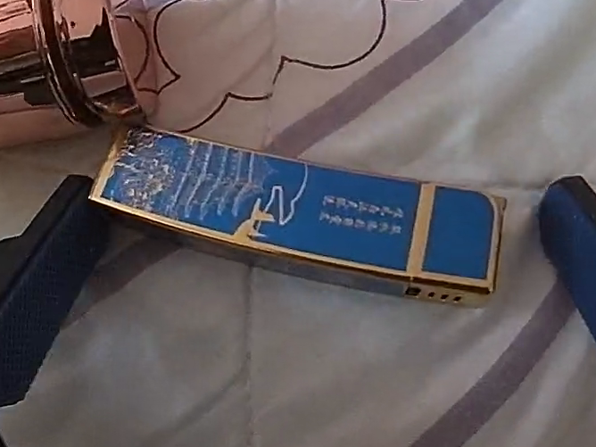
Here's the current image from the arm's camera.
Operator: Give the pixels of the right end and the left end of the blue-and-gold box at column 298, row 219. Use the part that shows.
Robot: column 500, row 262 and column 102, row 158
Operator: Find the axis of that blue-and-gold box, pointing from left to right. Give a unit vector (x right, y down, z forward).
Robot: [0.95, 0.25, -0.17]
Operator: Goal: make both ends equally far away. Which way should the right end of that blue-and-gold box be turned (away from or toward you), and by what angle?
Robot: turn it 11 degrees away from me
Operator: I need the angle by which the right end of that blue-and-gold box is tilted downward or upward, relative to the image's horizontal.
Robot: 15 degrees downward
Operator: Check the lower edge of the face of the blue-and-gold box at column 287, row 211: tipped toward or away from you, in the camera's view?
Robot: toward me
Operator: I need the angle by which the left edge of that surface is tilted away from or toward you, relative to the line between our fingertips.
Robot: 3 degrees away from me
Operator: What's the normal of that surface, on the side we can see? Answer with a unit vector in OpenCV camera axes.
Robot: [-0.08, -0.34, -0.94]
